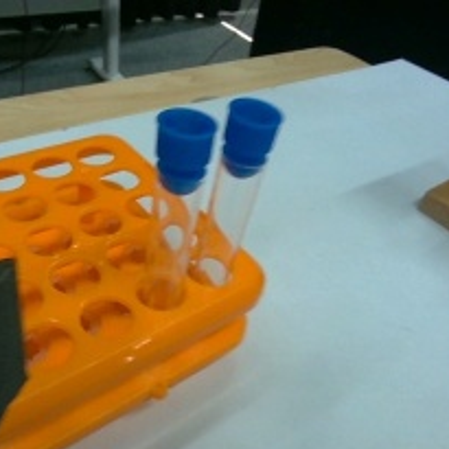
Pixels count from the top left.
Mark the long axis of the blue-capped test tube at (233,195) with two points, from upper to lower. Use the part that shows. (262,101) and (206,284)
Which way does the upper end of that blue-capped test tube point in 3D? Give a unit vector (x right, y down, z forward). [0.21, -0.71, -0.67]
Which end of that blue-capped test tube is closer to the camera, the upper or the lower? the upper end
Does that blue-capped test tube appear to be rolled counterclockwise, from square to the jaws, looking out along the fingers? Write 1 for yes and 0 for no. 0
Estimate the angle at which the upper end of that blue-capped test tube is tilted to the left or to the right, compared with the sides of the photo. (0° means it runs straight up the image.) to the right by 17°
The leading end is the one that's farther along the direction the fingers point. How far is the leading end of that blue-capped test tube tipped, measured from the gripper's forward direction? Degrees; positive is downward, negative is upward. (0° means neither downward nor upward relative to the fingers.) 59
